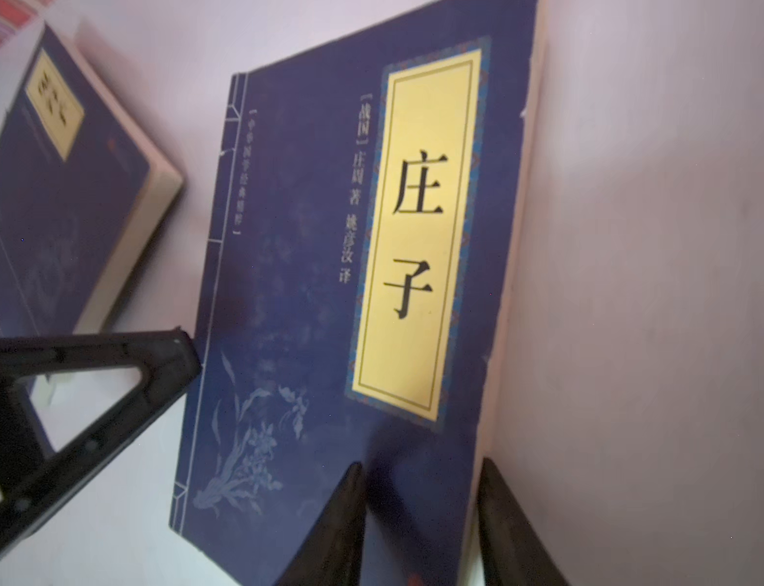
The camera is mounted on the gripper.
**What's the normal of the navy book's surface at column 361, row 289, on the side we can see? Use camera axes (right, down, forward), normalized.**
(-0.58, -0.07, -0.81)

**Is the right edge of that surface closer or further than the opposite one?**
Closer

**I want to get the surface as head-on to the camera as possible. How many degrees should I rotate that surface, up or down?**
Turn it down by 6 deg

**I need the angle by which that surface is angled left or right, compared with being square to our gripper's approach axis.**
Left by 32 deg

